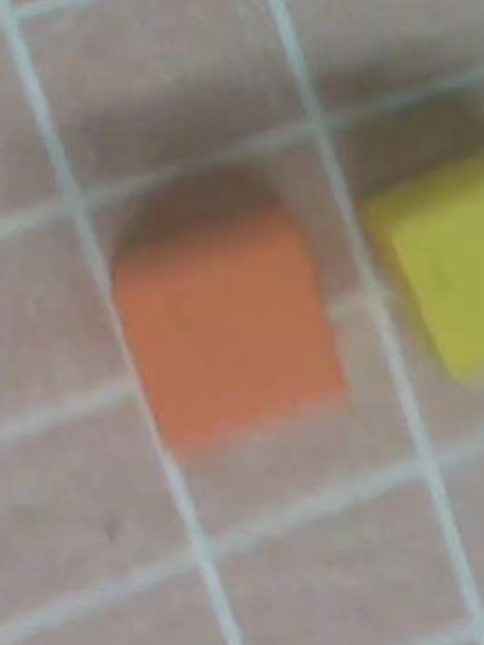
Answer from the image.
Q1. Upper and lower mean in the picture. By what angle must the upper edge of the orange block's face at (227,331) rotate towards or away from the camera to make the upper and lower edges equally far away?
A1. turn it away from the camera by 14 deg

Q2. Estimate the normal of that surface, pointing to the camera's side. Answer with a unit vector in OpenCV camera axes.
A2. (0.08, 0.23, -0.97)

